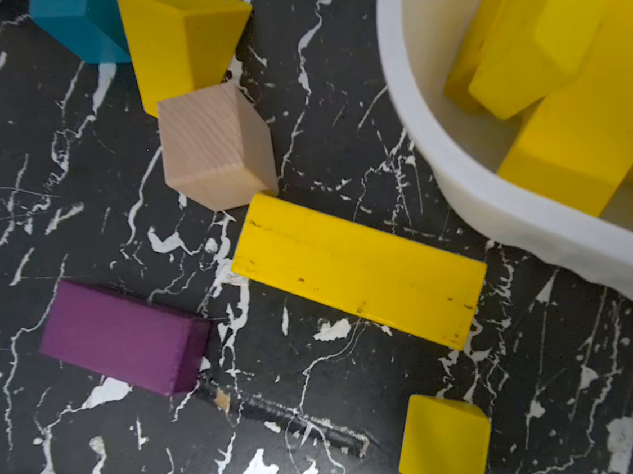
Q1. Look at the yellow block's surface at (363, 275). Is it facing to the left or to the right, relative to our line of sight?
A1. left

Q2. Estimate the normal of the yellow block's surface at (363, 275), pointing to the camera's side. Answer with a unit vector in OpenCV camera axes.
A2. [-0.32, -0.21, -0.93]

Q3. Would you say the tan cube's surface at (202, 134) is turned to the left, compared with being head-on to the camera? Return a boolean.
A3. true

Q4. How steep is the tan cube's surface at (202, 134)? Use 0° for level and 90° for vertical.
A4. 1 degree

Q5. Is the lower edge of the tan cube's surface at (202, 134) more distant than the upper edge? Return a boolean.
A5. false

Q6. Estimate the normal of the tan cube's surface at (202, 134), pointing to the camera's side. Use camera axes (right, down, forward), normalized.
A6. [-0.33, -0.22, -0.92]

